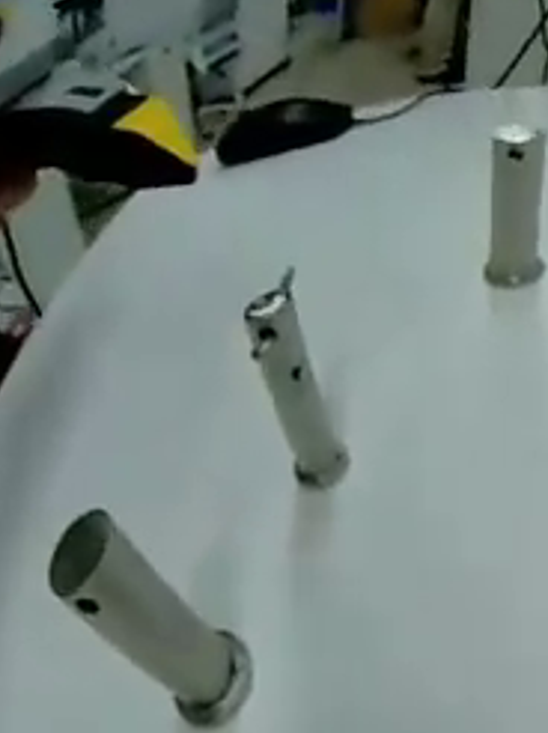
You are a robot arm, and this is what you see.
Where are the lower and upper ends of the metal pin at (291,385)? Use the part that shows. (330,486) and (261,282)
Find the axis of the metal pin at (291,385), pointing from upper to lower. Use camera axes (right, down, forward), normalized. (0.33, 0.77, 0.55)
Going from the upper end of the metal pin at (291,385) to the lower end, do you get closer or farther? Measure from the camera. Farther
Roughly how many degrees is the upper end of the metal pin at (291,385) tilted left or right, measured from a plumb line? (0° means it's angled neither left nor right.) 0 deg
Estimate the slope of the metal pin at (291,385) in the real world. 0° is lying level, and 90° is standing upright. 90 deg
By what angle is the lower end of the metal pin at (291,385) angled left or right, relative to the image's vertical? Right by 19 deg
